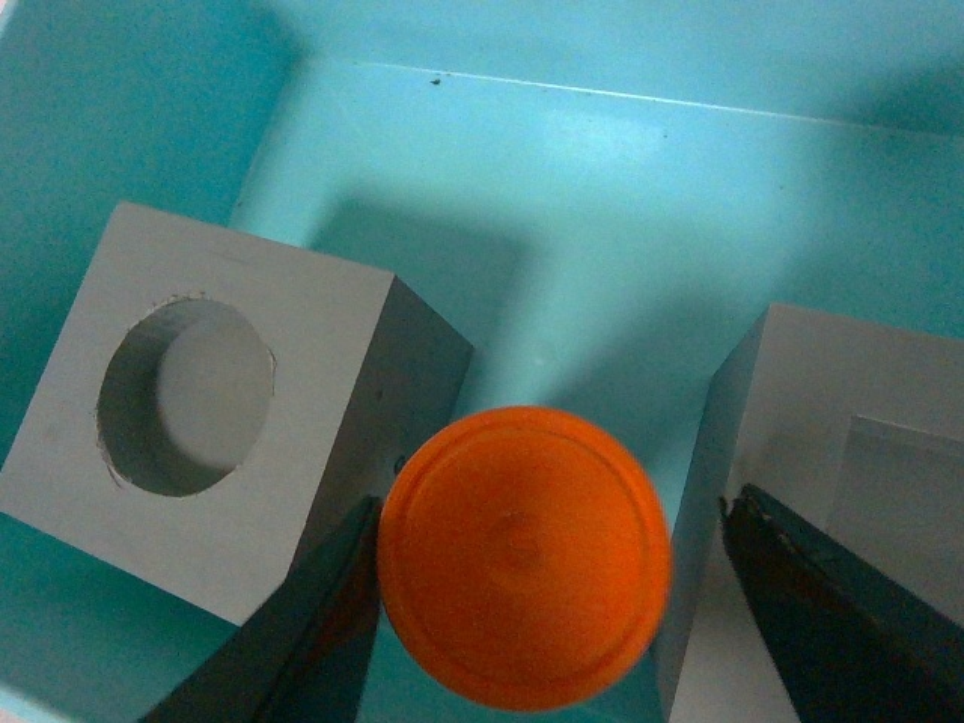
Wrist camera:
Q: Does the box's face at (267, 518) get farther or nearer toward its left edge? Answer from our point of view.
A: farther
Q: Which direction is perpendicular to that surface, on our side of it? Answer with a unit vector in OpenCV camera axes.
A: x=-0.17, y=-0.24, z=-0.96
